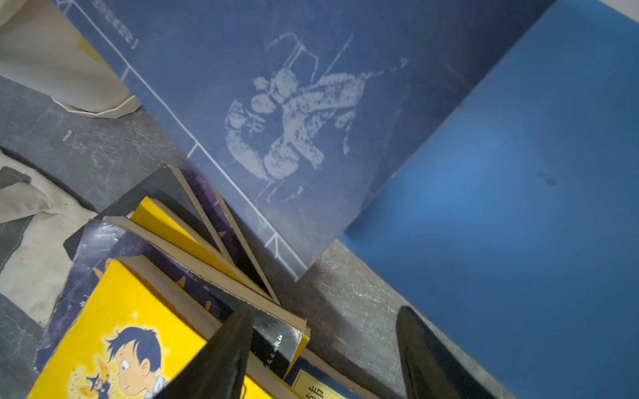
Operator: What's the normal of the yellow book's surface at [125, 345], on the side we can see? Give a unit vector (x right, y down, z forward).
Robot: [-0.12, 0.04, -0.99]
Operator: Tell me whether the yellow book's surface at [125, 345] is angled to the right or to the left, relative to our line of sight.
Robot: Left.
